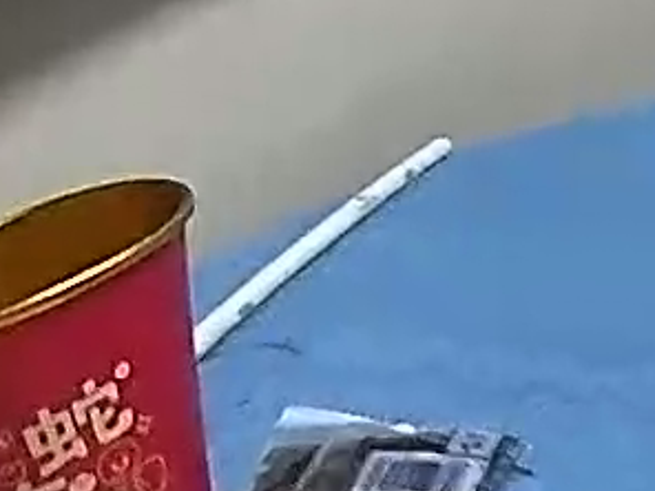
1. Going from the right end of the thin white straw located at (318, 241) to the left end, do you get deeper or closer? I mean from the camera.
Closer.
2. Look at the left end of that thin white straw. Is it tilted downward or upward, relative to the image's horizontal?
Down.
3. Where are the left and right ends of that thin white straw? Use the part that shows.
(191, 349) and (451, 141)
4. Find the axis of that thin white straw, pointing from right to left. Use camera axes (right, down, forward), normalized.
(-0.45, 0.37, -0.81)
